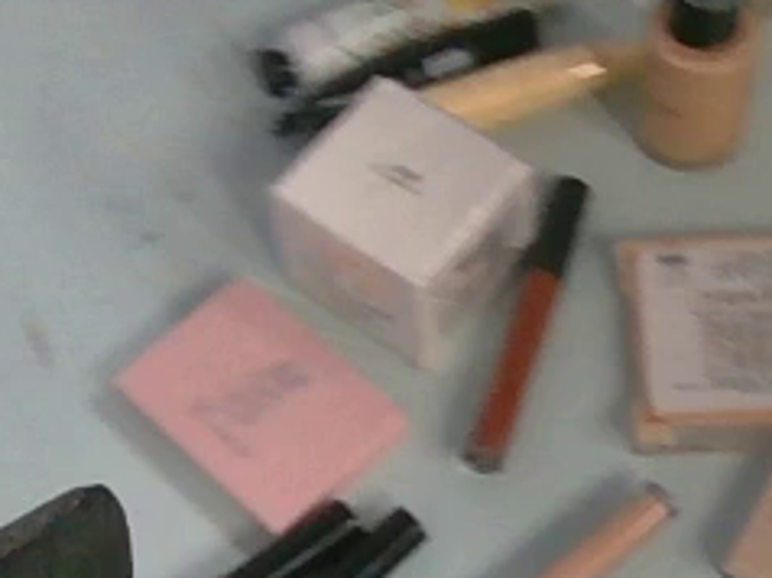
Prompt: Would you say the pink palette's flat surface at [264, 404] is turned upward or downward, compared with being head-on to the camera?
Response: upward

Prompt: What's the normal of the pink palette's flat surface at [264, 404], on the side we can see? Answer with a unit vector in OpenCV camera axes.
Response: (-0.09, -0.53, -0.85)

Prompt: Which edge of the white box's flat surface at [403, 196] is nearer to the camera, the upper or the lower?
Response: the lower edge

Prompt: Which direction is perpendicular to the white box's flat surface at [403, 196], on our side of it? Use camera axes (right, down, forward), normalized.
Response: (-0.08, -0.54, -0.84)

